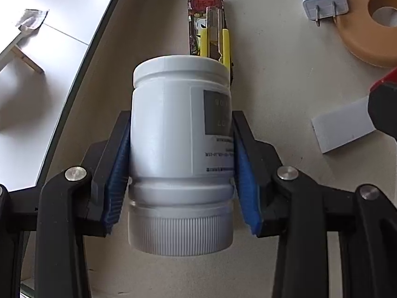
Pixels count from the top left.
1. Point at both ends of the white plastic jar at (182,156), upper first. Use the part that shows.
(182,55) and (181,256)
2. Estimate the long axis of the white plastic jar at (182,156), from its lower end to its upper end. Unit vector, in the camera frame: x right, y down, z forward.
(-0.01, -1.00, 0.07)
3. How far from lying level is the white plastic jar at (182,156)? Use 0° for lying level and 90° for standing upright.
6°
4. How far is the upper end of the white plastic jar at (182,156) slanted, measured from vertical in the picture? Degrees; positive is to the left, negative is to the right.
0
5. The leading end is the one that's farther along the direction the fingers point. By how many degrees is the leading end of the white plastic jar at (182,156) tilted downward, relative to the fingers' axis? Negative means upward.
-50
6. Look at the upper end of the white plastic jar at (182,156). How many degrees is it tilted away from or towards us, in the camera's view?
away from us by 3°
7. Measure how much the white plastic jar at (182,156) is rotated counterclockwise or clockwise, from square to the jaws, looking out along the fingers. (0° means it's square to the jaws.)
0°
